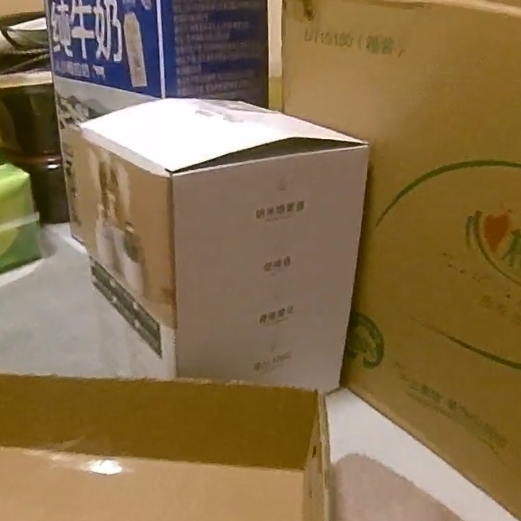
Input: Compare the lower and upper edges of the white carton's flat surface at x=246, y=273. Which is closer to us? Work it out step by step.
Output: Normal (right, down, forward): [0.57, 0.37, -0.73]
Result: The upper edge.
